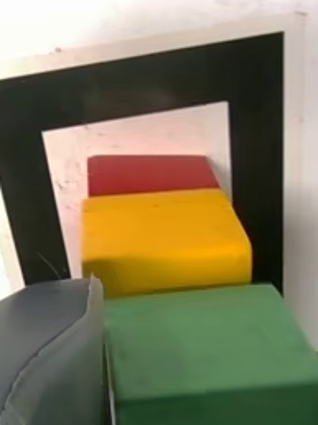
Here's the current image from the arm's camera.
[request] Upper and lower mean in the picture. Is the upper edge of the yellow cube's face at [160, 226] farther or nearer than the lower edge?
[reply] Farther
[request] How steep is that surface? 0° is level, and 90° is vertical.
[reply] 90°
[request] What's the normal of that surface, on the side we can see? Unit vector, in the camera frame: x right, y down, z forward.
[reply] [-0.03, -0.92, -0.39]
